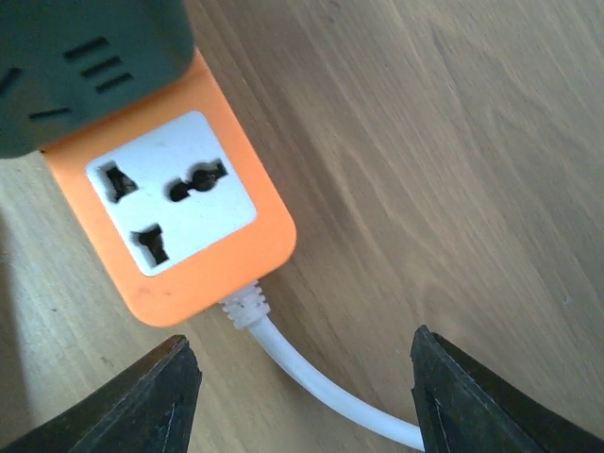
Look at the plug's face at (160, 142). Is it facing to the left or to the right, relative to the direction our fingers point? To the right
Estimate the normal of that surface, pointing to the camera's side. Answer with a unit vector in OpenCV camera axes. [0.11, -0.02, -0.99]
